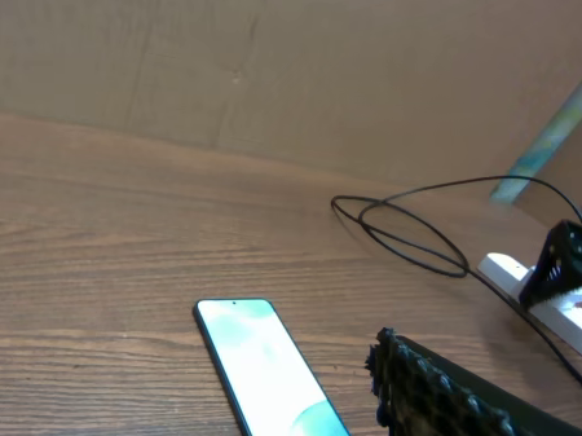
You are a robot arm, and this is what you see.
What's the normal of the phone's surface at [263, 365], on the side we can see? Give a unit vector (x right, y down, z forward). (0.39, -0.80, -0.45)
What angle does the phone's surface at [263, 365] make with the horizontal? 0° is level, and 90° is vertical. 2°.
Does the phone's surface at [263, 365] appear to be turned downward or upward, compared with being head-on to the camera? Upward.
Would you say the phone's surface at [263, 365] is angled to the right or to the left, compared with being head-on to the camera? To the right.
